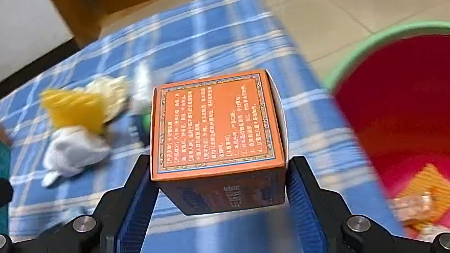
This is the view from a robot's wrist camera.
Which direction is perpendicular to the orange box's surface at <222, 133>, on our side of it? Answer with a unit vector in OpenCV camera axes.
x=-0.14, y=-0.50, z=-0.86
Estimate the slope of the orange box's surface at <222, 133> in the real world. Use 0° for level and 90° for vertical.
16 degrees
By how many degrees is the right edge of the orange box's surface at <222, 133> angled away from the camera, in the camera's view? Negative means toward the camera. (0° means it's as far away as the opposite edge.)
-10
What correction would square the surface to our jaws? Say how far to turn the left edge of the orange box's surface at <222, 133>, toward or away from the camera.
turn it 8 degrees toward the camera
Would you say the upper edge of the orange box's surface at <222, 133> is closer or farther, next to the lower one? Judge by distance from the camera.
farther
